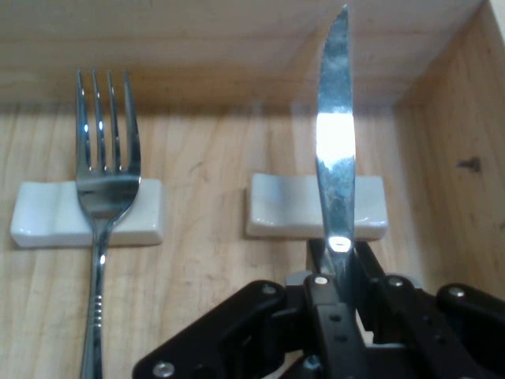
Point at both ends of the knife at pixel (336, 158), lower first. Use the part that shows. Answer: (339, 303) and (334, 6)
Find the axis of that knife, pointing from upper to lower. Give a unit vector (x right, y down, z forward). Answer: x=-0.04, y=0.95, z=-0.31
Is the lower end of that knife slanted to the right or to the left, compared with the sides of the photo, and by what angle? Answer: 1° to the right
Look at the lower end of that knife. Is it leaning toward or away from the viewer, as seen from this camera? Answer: toward the viewer
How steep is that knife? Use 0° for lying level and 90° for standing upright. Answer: 10°
